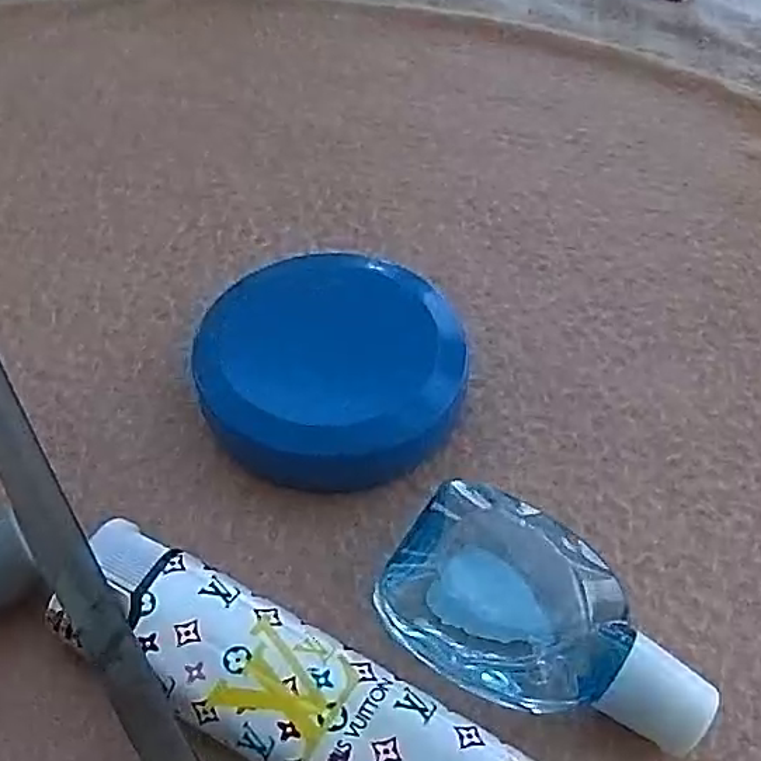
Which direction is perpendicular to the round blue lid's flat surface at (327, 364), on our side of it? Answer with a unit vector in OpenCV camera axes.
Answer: (0.01, -0.59, -0.81)
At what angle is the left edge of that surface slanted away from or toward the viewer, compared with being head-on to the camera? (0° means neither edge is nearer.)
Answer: 3 deg away from the viewer.
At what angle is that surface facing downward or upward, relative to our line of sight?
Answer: 37 deg upward.
